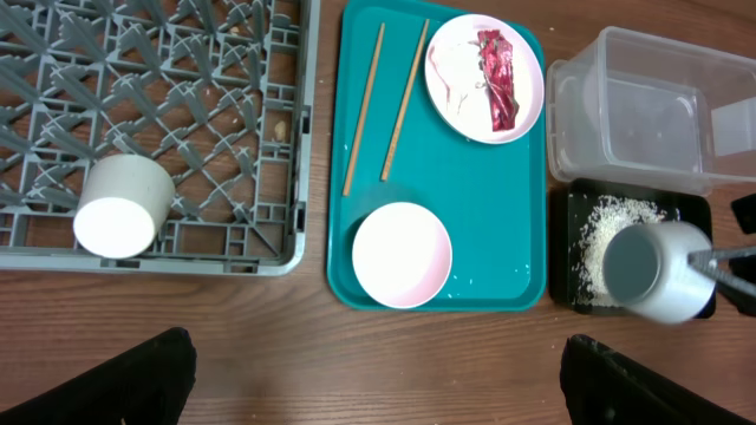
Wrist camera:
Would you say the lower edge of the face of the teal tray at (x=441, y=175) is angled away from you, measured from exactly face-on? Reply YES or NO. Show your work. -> Normal (right, down, forward): (0.28, -0.11, -0.95)
Result: NO
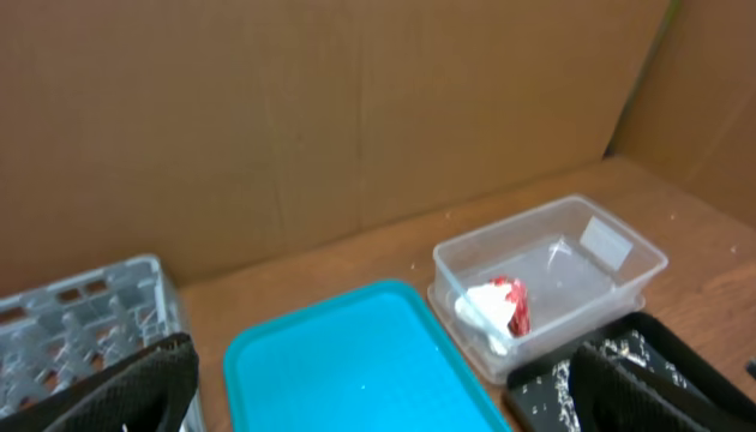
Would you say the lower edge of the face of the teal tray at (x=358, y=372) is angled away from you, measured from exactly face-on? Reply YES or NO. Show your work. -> Normal (right, down, forward): (0.01, -0.76, -0.65)
Result: NO
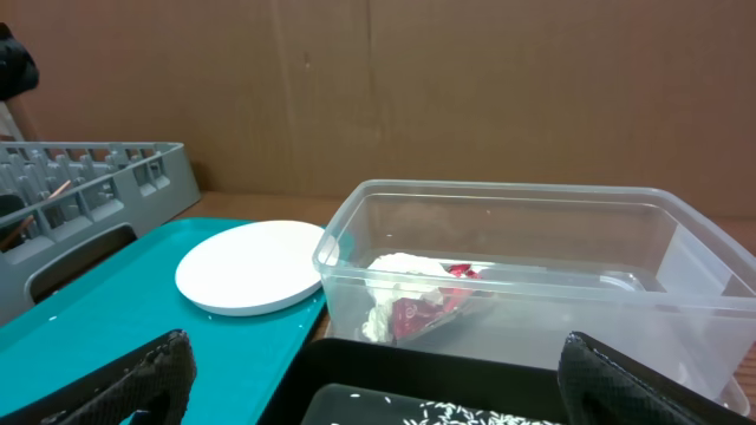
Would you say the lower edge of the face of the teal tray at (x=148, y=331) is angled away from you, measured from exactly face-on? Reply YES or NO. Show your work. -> Normal (right, down, forward): (-0.05, -0.90, -0.43)
Result: NO
